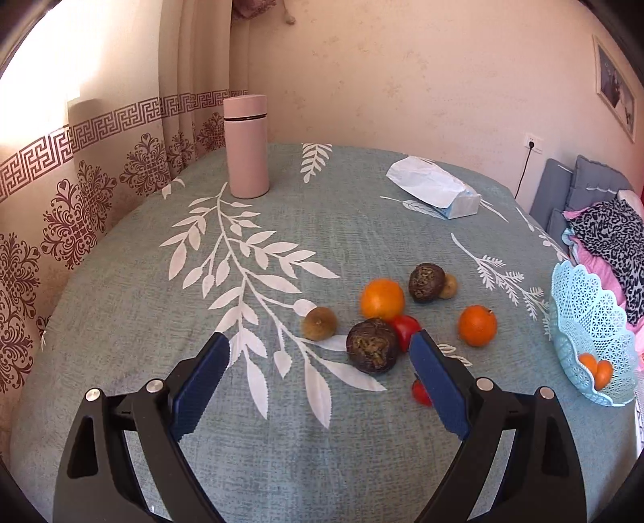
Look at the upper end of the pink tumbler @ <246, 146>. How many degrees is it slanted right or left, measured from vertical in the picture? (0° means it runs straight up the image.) 3 degrees left
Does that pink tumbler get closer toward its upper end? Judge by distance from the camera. Yes
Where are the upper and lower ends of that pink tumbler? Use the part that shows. <245, 95> and <250, 198>
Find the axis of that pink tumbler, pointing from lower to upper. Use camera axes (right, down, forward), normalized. x=0.07, y=-0.74, z=-0.67
